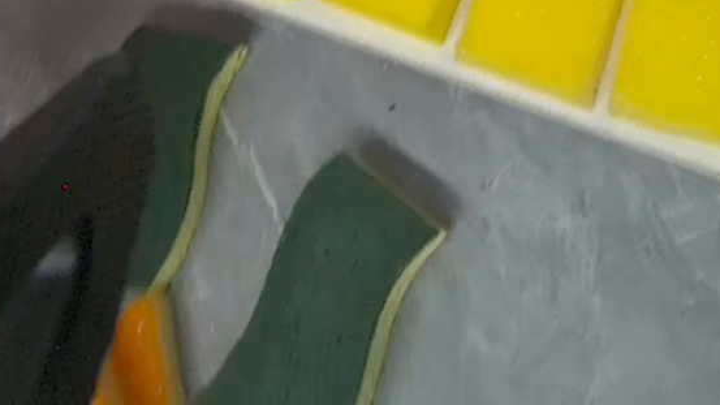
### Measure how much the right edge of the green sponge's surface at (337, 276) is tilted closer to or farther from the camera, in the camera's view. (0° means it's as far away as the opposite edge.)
24 deg closer to the camera.

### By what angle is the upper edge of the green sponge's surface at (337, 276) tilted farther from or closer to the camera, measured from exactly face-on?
6 deg farther from the camera.

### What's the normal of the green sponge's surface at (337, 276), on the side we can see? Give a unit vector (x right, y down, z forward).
[-0.40, -0.14, -0.91]

